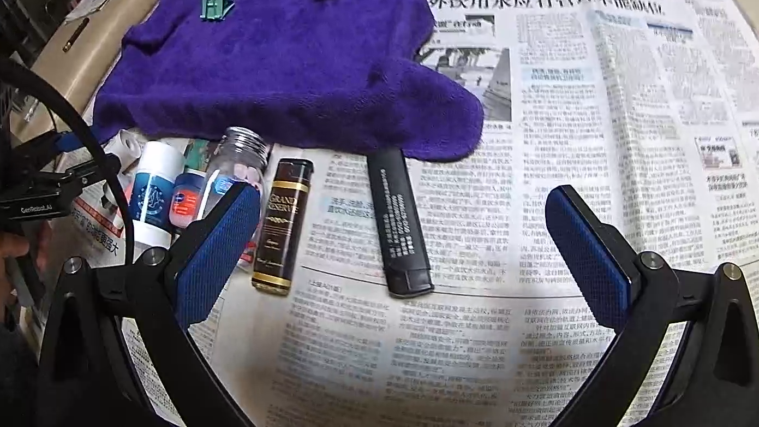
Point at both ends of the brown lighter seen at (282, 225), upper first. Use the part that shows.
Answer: (298, 157) and (268, 292)
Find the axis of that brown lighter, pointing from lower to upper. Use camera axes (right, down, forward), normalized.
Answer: [0.13, -0.96, 0.26]
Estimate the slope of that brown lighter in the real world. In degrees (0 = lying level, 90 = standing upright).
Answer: 1 degree
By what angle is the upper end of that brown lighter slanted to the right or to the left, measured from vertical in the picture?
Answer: 13 degrees right
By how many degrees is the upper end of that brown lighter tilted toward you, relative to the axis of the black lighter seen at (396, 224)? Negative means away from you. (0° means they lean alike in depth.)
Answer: 9
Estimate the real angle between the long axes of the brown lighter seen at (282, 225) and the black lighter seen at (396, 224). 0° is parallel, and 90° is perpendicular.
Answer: 17 degrees
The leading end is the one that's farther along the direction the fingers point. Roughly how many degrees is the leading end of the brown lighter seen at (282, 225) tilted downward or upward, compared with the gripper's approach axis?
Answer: 39 degrees up
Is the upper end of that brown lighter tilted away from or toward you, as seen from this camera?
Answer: away
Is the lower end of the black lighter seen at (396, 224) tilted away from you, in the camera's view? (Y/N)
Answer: N
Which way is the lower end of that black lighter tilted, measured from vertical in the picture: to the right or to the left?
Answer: right
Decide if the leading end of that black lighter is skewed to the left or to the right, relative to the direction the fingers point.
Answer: left
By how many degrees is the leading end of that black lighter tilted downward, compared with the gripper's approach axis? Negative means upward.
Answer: -35
